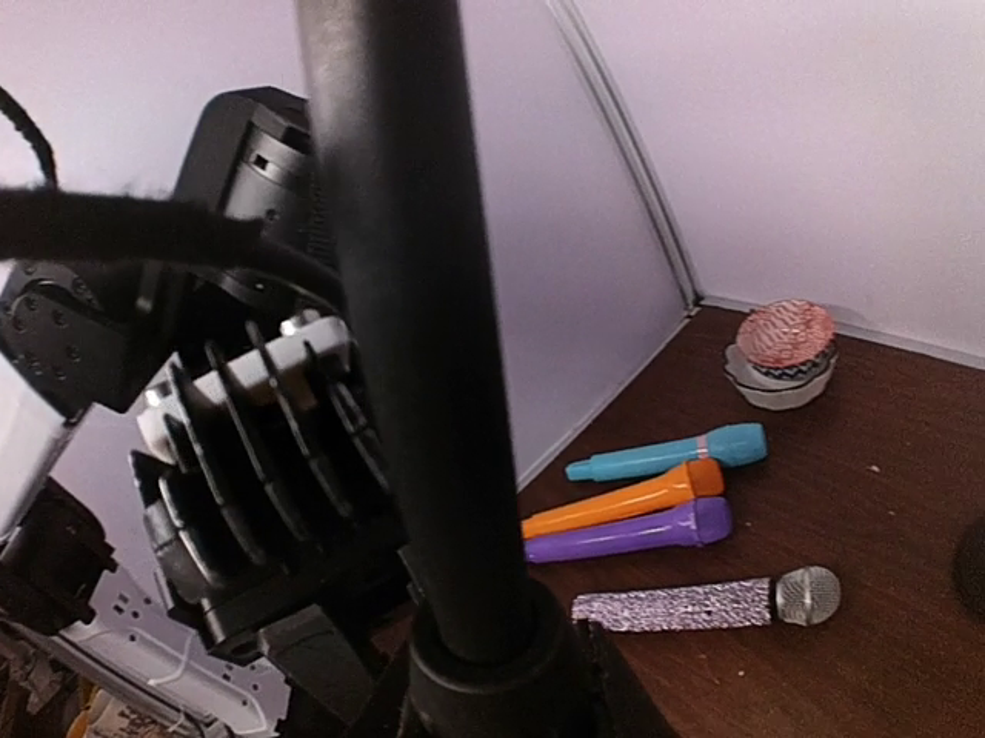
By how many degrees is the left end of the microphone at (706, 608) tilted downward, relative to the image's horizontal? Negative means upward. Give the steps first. Ends: left (572, 614); right (839, 591)
Result: 5
